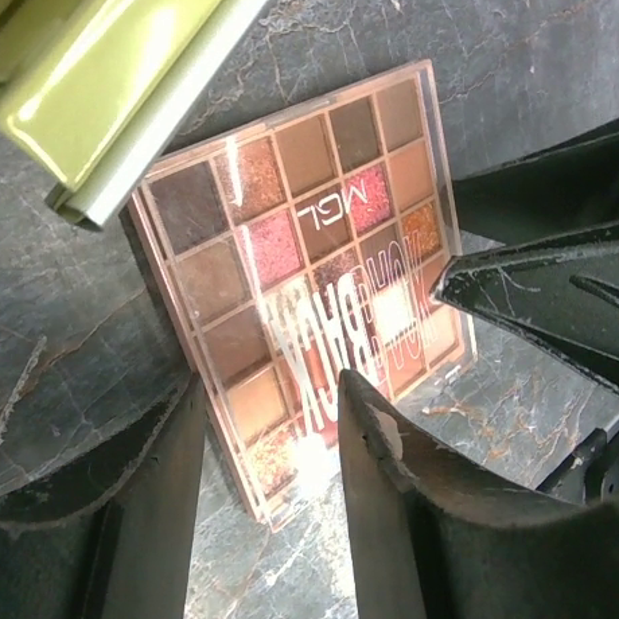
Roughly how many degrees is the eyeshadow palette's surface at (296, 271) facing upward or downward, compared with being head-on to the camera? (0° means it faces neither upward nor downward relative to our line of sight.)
downward by 9°

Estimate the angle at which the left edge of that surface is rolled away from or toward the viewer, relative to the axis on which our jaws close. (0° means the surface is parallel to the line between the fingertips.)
toward the viewer by 36°

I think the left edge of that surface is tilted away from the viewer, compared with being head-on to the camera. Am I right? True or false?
false

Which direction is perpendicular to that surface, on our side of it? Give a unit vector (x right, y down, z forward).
x=0.64, y=0.18, z=-0.75

